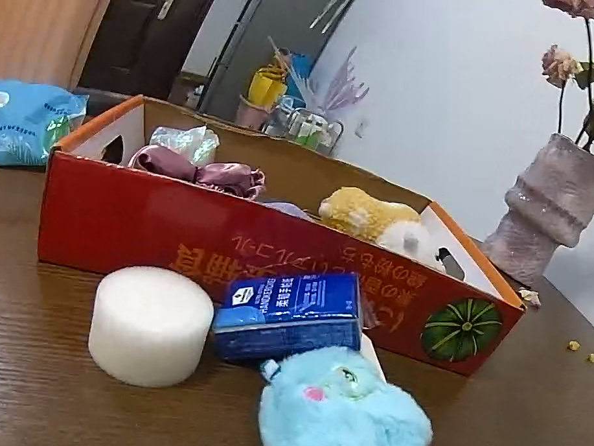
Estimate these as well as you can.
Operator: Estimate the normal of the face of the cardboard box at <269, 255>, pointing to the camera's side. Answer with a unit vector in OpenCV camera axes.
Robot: x=0.07, y=0.42, z=-0.90
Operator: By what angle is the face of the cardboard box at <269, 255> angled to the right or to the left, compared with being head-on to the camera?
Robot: right by 2 deg
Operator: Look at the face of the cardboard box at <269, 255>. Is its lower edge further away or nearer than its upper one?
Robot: further away
